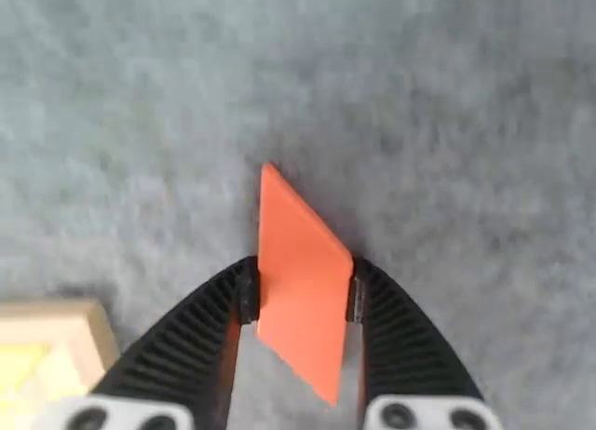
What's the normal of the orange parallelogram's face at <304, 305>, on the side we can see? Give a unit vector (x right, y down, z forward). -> (-0.09, 0.39, -0.92)
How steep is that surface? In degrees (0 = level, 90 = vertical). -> 4°
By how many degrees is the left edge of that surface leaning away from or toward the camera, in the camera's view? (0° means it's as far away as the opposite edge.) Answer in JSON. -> {"direction": "away", "degrees": 5}
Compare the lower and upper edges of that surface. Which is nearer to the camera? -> upper
